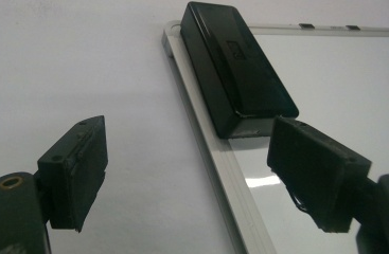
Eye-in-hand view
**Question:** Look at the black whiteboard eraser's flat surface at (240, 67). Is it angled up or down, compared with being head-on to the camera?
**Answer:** up

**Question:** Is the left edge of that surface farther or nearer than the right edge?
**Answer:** nearer

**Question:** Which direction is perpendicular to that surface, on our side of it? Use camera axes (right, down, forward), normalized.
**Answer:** x=0.28, y=-0.54, z=-0.79

